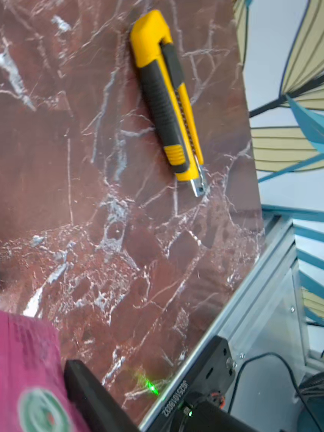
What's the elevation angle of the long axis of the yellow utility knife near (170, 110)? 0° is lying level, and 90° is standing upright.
1°

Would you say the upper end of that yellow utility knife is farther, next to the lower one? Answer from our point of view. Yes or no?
No

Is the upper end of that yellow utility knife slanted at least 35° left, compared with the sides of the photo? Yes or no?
No

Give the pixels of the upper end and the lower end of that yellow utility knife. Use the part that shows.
(144, 15) and (195, 197)

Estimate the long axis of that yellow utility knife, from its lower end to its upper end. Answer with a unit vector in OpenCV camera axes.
x=-0.25, y=-0.79, z=-0.56

